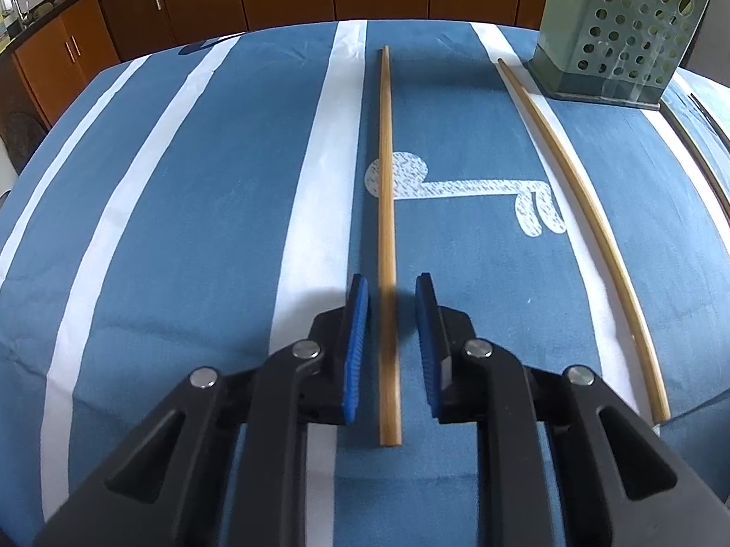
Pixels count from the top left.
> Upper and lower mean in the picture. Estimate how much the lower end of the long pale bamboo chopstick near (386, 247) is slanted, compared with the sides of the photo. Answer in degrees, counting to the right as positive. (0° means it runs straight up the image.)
1
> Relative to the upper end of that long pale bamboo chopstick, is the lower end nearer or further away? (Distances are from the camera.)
Nearer
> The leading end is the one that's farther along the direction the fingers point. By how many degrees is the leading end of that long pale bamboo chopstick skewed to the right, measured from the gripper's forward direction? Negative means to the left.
-1
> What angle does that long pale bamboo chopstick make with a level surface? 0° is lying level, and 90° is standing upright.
0°
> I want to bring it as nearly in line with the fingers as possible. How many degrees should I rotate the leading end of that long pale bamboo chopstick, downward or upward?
Turn it down by 36°
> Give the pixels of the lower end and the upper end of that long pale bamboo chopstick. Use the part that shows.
(389, 447) and (385, 46)
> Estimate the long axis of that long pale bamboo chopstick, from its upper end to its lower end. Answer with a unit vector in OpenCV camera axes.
[-0.03, 0.89, -0.45]
